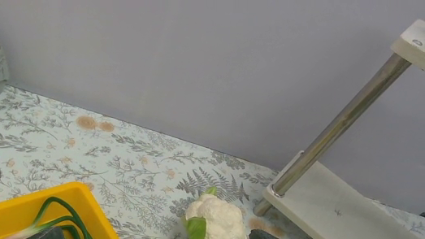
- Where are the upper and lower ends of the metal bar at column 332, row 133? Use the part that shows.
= column 403, row 58 and column 275, row 193
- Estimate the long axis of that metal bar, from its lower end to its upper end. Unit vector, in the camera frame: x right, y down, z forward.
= x=0.41, y=-0.75, z=-0.53
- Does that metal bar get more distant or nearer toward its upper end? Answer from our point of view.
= Nearer
